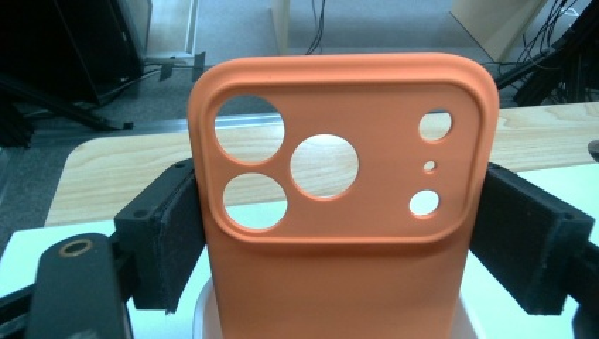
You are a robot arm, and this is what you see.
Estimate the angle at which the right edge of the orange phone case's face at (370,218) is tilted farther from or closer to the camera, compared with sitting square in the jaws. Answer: 1° closer to the camera
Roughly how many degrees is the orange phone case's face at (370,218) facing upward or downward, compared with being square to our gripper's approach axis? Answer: 5° downward
